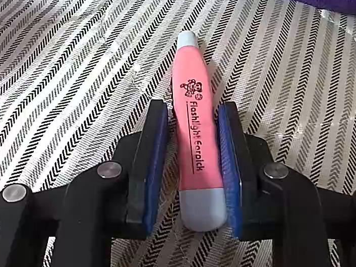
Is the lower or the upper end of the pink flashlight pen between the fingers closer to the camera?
lower
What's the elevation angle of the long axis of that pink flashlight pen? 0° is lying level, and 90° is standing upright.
3 deg
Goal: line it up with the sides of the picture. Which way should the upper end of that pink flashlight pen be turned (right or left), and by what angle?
turn it right by 6 deg
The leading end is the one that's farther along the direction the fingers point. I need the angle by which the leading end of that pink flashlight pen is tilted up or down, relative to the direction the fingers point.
up by 38 deg
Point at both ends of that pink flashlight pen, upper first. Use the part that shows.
185,31 and 205,231
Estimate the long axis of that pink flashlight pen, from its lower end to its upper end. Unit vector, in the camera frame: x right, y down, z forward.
(-0.07, -0.95, 0.32)
